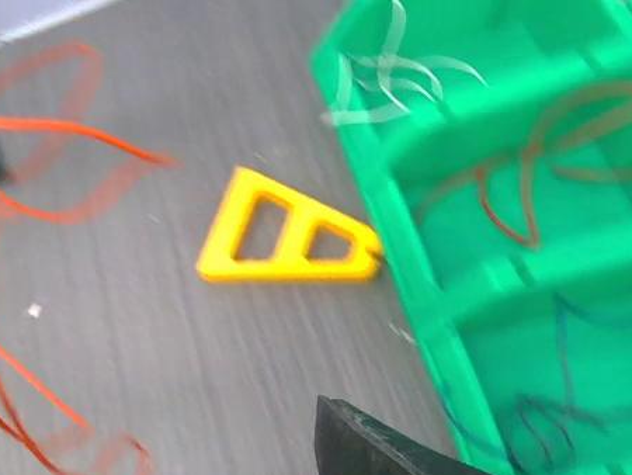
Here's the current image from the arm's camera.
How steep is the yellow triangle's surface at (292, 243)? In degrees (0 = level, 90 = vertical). 1°
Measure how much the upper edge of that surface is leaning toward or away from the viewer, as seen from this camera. away from the viewer by 28°
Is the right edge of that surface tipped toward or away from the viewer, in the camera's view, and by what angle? toward the viewer by 5°
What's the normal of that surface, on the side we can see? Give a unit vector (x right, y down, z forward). (-0.04, -0.48, -0.88)
